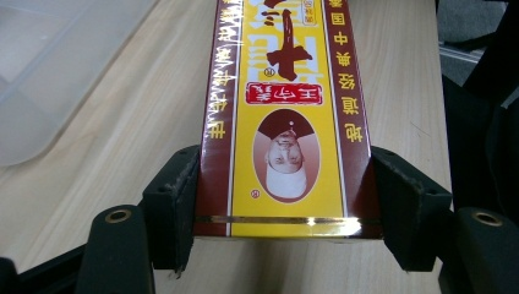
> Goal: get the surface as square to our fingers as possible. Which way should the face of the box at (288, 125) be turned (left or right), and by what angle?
0 degrees.
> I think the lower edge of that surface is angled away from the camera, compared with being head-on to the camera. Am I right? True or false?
False.
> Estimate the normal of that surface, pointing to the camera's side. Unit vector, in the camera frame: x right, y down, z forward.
(0.00, -0.39, -0.92)
